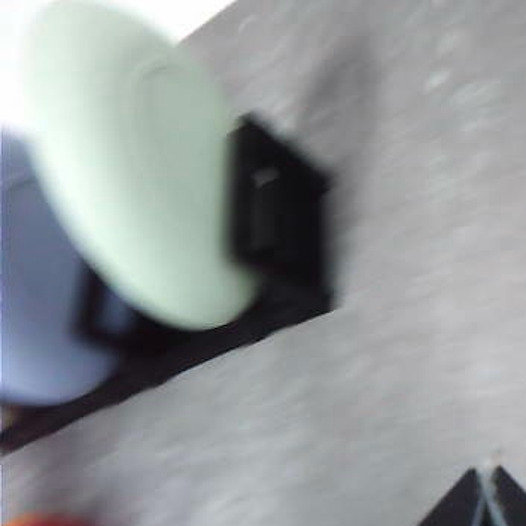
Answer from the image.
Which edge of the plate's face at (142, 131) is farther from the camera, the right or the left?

the right edge

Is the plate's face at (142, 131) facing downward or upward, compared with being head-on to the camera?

upward

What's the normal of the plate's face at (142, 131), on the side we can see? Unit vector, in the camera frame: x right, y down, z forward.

(0.77, -0.35, -0.54)

